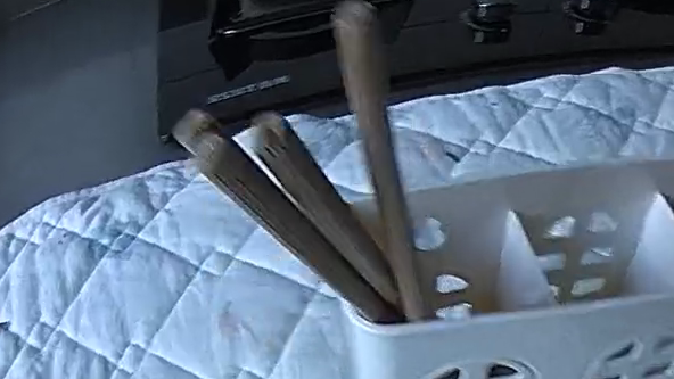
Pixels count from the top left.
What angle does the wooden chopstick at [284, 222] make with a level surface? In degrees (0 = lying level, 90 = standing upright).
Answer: 65°
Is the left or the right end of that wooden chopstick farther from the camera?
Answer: right
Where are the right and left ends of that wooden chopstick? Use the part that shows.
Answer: [391, 326] and [181, 118]
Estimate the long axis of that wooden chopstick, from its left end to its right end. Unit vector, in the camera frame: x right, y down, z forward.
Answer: x=0.37, y=0.47, z=0.80
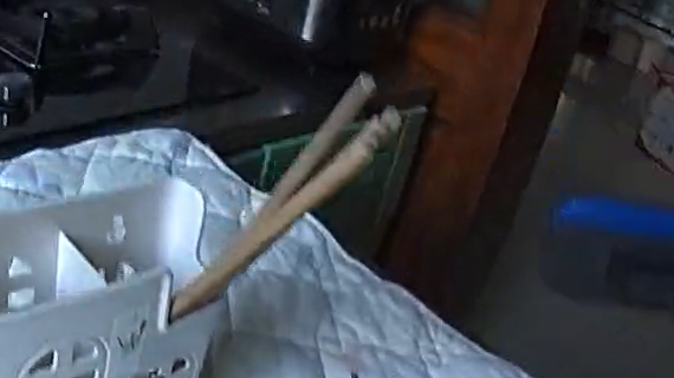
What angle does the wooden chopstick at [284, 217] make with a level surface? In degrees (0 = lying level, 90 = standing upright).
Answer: 61°
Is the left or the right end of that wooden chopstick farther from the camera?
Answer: left
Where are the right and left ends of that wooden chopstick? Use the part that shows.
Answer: [400, 116] and [167, 317]
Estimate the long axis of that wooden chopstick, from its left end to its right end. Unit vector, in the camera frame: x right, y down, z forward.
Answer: x=0.67, y=-0.56, z=-0.49
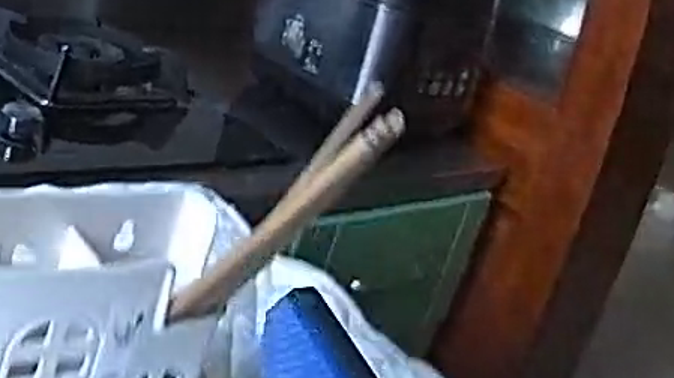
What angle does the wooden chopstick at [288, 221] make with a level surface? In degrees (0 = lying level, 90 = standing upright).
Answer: 62°
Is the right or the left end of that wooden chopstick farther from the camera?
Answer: left
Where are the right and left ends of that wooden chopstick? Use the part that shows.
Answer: [400, 113] and [171, 323]
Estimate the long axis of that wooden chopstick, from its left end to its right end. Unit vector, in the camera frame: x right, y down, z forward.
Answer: x=0.66, y=-0.60, z=-0.45
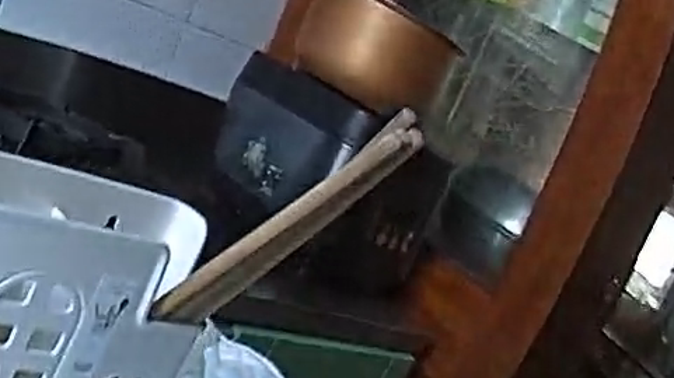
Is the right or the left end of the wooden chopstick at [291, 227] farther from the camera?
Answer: left
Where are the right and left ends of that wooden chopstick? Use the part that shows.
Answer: [421, 125] and [157, 328]
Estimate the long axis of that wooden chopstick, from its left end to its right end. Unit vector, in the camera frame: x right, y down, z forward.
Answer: x=0.75, y=-0.57, z=-0.34
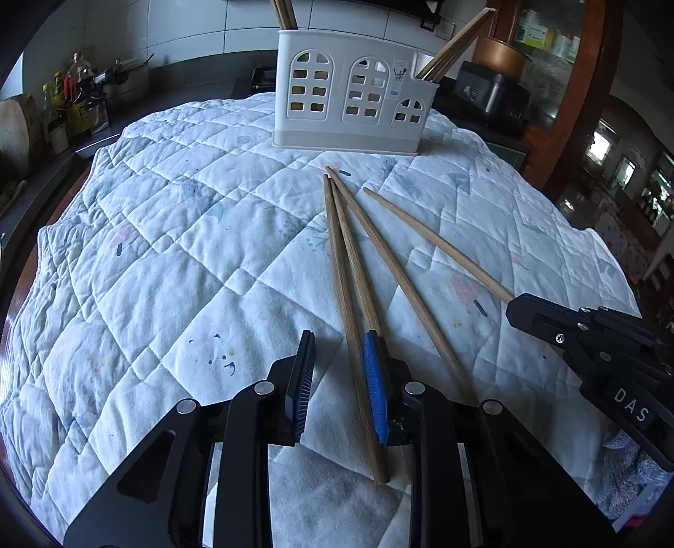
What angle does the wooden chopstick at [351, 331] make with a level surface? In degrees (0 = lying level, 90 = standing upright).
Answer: 1°
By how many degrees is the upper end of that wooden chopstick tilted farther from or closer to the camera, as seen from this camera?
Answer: farther by 36°
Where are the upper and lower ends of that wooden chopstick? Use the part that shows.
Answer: [324, 175] and [378, 485]
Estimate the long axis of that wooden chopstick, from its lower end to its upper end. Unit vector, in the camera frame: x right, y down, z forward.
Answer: x=-0.13, y=-0.79, z=0.60
